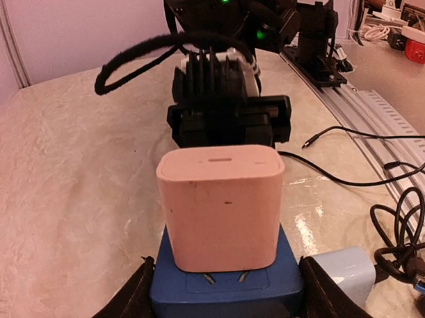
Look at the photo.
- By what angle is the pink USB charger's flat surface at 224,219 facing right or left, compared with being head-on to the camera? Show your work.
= Normal (right, down, forward): (0.00, 0.37, -0.93)
Result: right by 3 degrees
